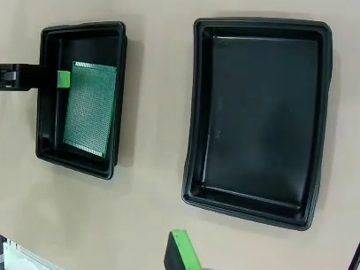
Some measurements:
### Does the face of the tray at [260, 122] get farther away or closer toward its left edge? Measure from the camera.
farther away

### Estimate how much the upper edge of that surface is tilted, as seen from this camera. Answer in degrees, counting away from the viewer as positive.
-3

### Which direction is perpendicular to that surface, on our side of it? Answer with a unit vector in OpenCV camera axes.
[-0.39, 0.08, -0.92]

